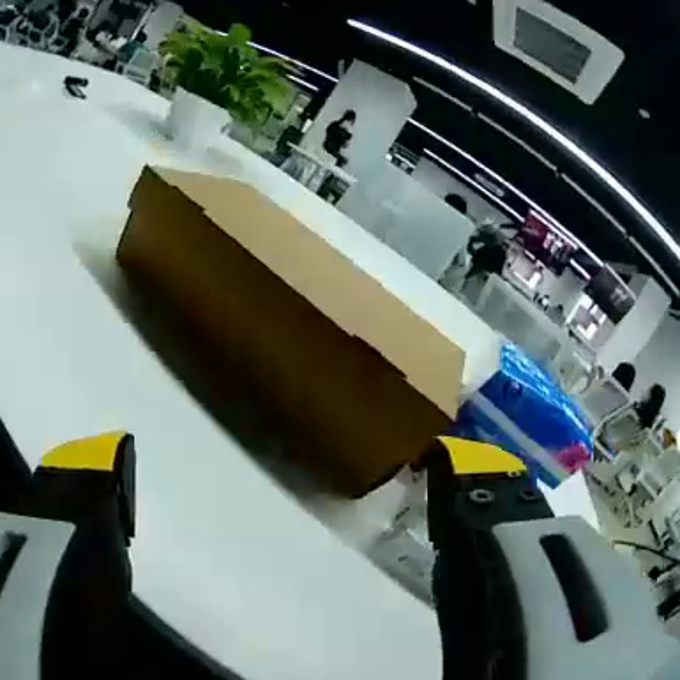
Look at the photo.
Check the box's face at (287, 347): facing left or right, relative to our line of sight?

Left.

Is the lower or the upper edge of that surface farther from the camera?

Lower.

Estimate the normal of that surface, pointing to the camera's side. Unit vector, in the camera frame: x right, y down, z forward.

[-0.36, 0.25, -0.90]

